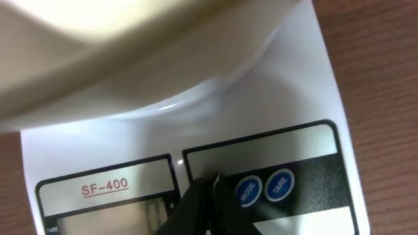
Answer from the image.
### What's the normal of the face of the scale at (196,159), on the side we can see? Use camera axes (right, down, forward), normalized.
(-0.09, -0.01, -1.00)

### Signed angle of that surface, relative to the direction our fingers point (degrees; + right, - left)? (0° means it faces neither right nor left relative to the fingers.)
-5

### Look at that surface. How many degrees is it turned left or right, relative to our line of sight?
8° left.

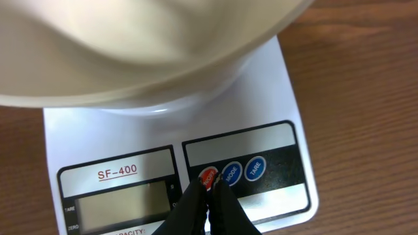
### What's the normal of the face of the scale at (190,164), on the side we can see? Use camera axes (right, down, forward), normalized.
(0.03, -0.08, -1.00)

